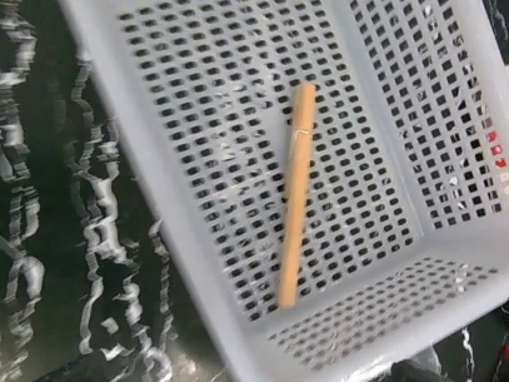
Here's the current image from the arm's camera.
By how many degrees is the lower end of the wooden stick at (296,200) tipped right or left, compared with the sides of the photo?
5° left
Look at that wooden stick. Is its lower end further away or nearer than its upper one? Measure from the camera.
nearer
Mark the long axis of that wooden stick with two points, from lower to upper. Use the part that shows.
(287,308) and (306,83)
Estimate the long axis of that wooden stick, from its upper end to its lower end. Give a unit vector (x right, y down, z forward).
(-0.08, 0.97, -0.21)
